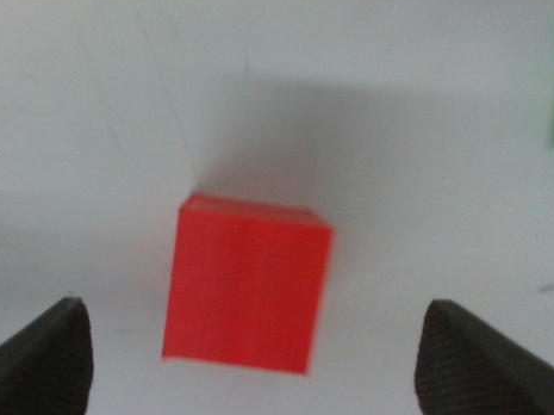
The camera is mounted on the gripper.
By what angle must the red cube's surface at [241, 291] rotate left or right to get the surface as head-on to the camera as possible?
Turn it left by 5 deg.

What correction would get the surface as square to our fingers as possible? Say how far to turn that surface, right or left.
Turn it left by 3 deg.

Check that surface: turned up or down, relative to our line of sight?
Down.

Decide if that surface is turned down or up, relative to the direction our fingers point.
Up.

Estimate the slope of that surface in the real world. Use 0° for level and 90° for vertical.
4 deg.

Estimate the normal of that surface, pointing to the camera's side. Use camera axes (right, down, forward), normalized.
[0.15, 0.17, -0.97]

